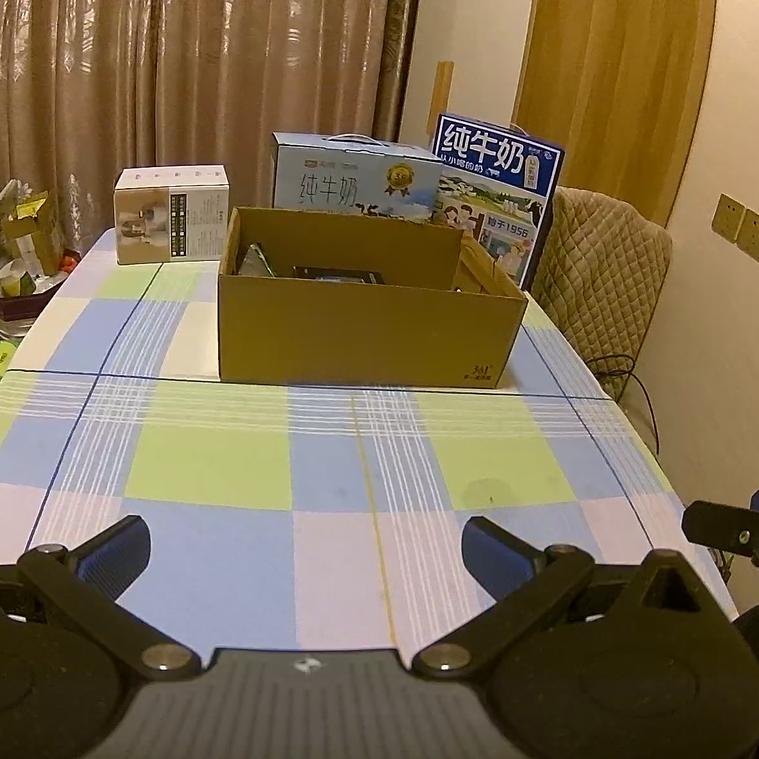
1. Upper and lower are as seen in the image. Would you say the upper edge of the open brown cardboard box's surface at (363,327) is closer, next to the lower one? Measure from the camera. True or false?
true
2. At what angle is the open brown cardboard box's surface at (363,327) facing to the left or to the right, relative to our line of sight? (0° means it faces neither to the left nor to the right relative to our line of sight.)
11° to the right
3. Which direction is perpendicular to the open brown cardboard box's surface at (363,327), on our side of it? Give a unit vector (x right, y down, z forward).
(0.18, 0.63, -0.75)
